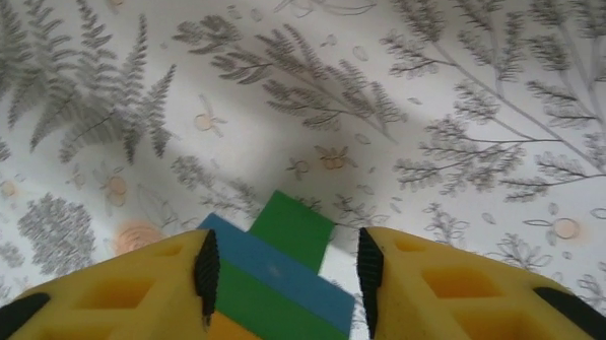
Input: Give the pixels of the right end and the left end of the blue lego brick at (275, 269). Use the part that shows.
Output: (354, 319) and (201, 222)
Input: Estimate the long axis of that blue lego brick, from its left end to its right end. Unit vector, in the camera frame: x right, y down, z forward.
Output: [0.87, 0.50, -0.04]
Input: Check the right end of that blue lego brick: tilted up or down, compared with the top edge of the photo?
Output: down
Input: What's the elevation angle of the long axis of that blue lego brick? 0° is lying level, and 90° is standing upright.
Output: 1 deg
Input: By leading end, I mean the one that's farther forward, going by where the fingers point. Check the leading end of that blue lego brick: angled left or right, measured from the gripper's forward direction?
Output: left
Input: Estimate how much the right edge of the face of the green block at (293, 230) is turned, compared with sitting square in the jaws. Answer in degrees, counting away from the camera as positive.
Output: 24
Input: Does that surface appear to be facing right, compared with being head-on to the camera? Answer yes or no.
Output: yes
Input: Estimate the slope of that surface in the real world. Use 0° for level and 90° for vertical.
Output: 84 deg
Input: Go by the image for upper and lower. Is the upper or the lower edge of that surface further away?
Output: the upper edge
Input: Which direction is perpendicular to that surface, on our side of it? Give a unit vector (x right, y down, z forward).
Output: [0.42, -0.74, -0.53]
